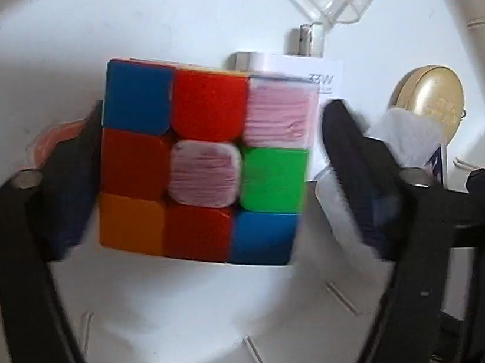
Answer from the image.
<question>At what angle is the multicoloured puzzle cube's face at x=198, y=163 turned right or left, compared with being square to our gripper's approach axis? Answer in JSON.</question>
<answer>{"direction": "left", "degrees": 2}</answer>
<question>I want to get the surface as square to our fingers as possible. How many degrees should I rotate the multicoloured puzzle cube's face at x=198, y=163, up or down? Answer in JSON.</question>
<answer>{"turn": "down", "degrees": 21}</answer>
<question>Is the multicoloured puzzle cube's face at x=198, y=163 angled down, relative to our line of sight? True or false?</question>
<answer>True</answer>
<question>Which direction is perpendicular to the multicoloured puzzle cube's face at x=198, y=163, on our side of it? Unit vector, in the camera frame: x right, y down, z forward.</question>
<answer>(0.05, 0.35, -0.93)</answer>
